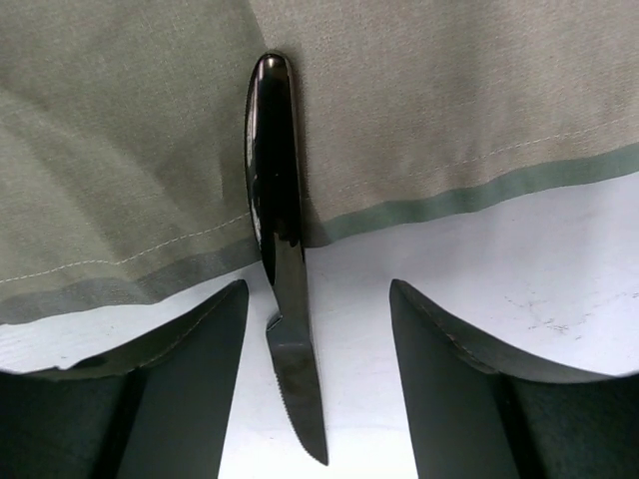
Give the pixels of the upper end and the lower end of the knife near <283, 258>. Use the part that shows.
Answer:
<259, 53> and <308, 467>
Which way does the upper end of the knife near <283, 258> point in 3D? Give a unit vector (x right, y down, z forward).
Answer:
x=-0.04, y=-0.82, z=-0.57
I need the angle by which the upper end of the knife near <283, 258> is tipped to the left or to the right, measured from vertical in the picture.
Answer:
Left by 7 deg
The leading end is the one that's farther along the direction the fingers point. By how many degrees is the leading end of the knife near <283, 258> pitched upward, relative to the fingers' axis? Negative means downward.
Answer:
75
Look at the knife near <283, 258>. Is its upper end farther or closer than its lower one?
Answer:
Closer
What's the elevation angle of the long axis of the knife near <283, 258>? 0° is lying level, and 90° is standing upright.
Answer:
1 deg
